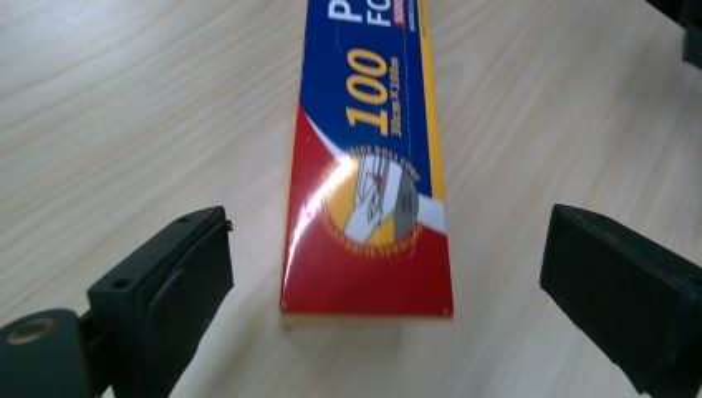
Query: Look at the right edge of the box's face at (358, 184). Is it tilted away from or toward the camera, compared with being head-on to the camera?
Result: away from the camera
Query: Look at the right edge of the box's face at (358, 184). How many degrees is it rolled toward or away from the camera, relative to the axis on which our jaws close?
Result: away from the camera by 9 degrees
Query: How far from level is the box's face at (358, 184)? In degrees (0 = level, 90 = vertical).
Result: 3 degrees
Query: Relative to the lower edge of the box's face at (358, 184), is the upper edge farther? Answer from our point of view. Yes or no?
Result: yes
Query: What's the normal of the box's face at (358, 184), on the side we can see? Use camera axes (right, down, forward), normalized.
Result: (0.16, -0.39, -0.91)
